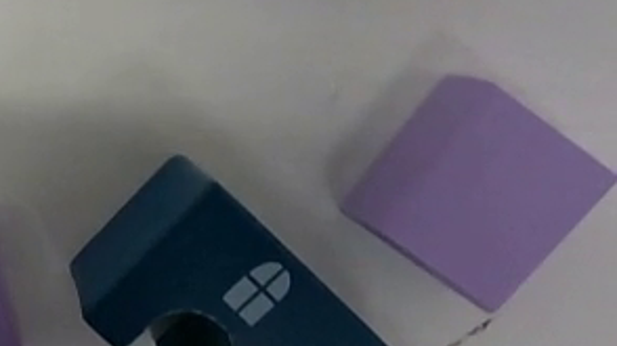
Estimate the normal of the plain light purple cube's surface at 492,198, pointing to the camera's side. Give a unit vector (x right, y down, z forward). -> x=0.32, y=0.17, z=-0.93
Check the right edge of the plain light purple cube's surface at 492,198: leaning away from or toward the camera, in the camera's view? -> away
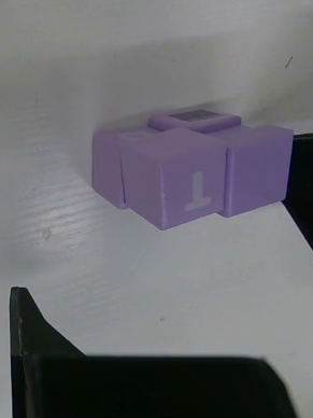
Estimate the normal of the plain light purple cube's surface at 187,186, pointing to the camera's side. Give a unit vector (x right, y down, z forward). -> x=0.54, y=0.32, z=-0.78
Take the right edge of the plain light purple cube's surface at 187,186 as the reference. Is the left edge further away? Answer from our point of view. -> no
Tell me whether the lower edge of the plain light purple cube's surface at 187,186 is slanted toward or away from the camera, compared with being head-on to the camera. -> away
